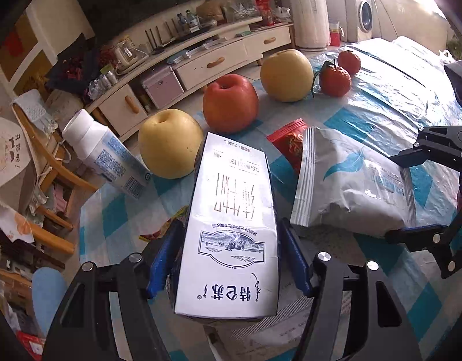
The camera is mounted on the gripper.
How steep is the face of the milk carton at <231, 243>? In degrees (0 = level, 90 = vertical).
36°
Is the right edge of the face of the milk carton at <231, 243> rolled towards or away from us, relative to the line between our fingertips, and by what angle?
away from us by 19°
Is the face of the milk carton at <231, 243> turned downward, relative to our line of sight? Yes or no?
no
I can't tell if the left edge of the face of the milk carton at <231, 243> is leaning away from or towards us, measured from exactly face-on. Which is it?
towards us
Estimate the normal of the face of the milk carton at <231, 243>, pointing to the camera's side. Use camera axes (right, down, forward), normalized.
[0.33, -0.59, -0.73]
